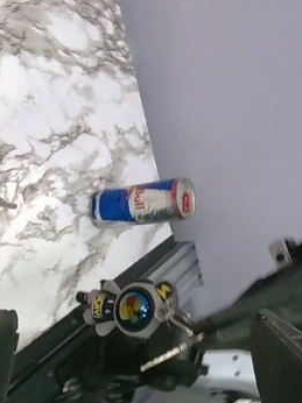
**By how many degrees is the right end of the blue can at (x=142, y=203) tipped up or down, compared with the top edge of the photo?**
6 degrees up

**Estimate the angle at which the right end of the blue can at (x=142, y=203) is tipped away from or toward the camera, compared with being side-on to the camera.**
31 degrees toward the camera

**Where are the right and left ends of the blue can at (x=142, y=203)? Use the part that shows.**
(x=194, y=198) and (x=89, y=209)

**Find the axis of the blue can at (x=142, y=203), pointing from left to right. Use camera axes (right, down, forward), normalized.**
(0.87, -0.09, -0.49)

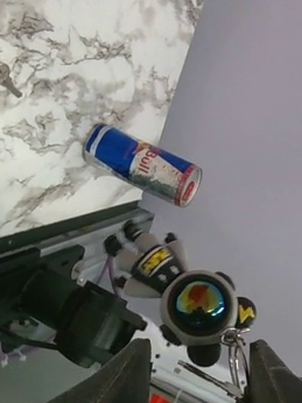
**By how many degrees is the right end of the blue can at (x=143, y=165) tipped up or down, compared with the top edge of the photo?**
27 degrees down

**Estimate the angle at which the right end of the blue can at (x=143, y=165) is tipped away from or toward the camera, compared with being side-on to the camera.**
24 degrees toward the camera

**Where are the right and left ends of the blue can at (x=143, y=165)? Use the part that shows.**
(x=195, y=191) and (x=88, y=137)

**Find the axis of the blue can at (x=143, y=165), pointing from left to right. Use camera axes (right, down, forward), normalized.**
(0.84, 0.42, -0.35)

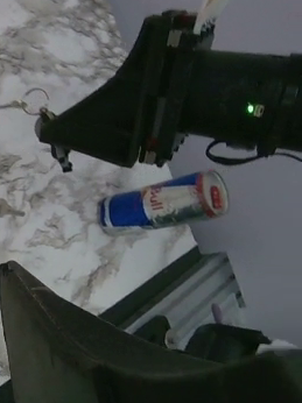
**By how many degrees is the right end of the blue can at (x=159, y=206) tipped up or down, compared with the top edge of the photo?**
10 degrees up

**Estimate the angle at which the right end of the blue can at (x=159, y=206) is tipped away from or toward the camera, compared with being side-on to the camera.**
29 degrees toward the camera

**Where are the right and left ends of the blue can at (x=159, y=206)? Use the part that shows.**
(x=228, y=194) and (x=98, y=217)

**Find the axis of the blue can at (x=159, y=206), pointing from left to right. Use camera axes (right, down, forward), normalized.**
(0.85, -0.17, -0.49)

